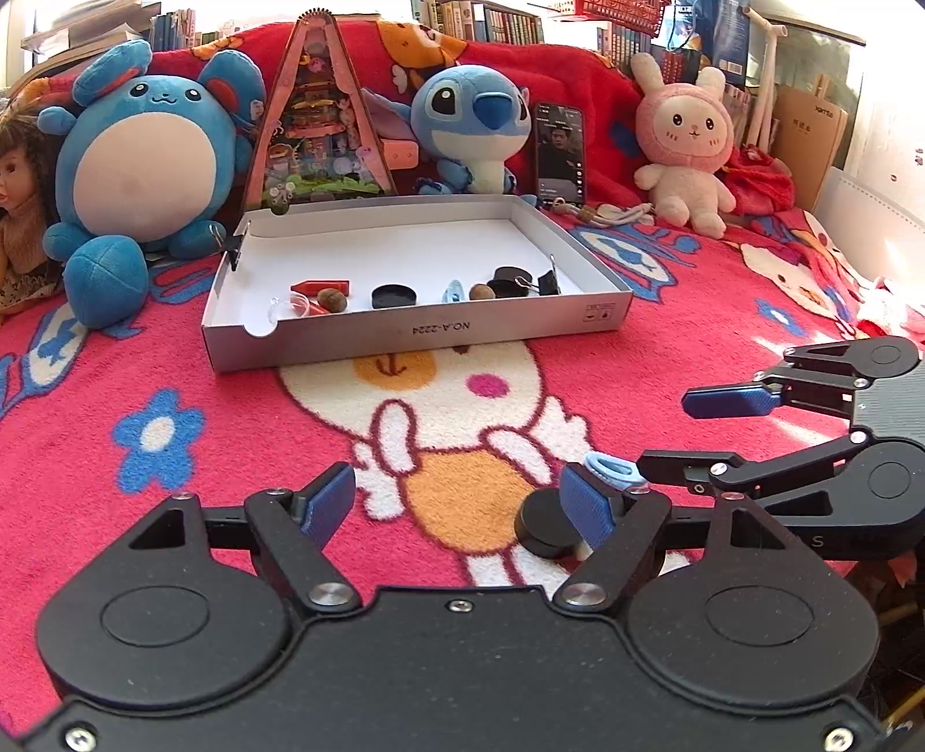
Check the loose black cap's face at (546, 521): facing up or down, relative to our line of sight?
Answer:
up
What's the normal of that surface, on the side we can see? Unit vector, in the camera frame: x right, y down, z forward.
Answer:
(0.07, -0.76, -0.64)
